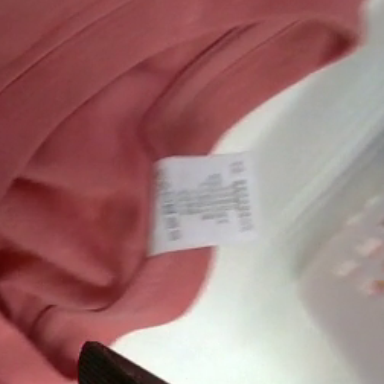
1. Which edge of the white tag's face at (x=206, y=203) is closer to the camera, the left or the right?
The left edge.
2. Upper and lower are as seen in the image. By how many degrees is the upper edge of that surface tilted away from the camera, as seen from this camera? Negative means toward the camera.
3
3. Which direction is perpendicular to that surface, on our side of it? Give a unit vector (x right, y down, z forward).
(0.50, -0.06, -0.87)
